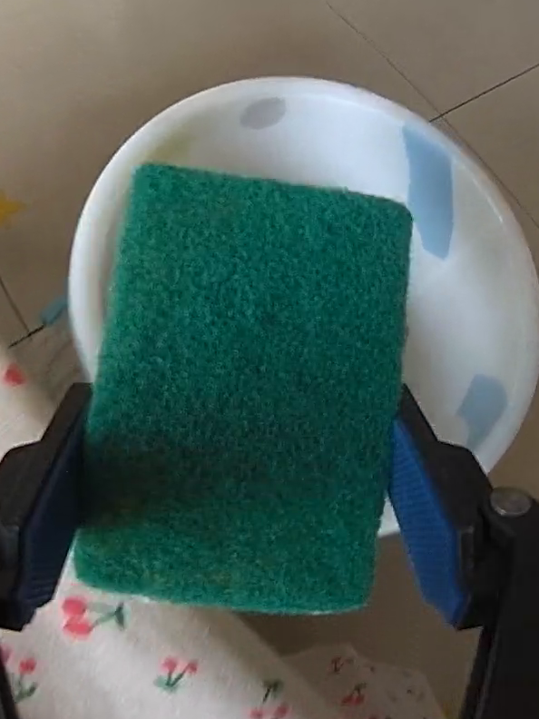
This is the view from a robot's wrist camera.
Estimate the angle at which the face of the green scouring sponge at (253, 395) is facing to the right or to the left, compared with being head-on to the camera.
To the right by 7 degrees
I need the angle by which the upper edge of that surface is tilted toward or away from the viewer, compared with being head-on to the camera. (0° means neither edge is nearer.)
0 degrees
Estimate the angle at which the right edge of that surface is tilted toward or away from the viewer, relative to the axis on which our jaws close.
Away from the viewer by 4 degrees
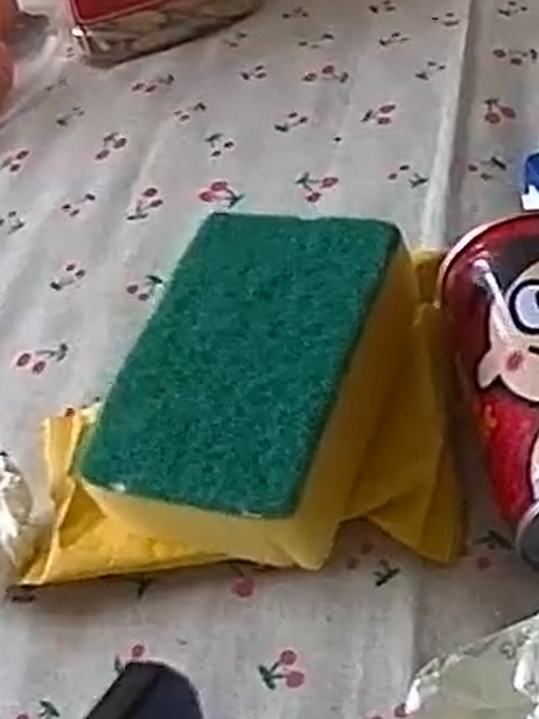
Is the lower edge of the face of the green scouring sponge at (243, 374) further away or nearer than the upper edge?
Nearer
